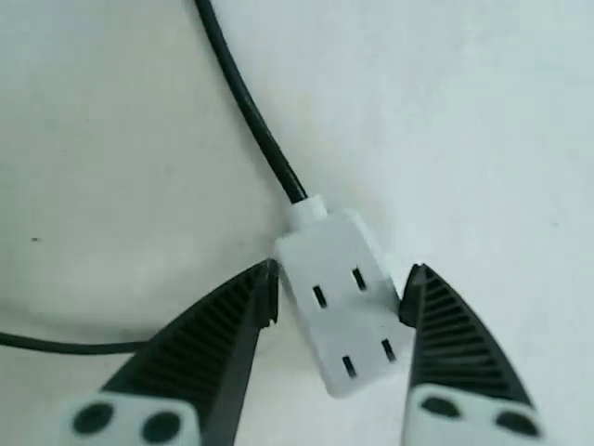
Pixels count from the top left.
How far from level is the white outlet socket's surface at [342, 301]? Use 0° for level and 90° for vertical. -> 11 deg
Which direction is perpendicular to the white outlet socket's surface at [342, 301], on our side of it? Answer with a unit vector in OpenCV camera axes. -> (0.05, -0.03, -1.00)
